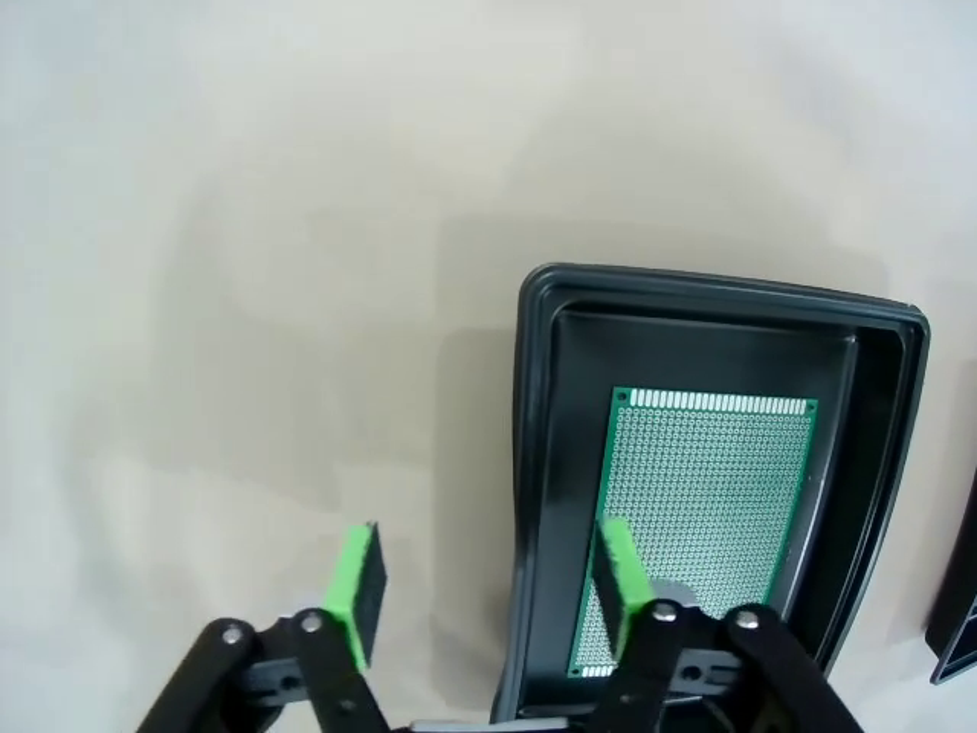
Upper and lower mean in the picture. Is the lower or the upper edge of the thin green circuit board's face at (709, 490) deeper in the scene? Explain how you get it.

Normal (right, down, forward): x=0.04, y=0.20, z=-0.98
Result: lower

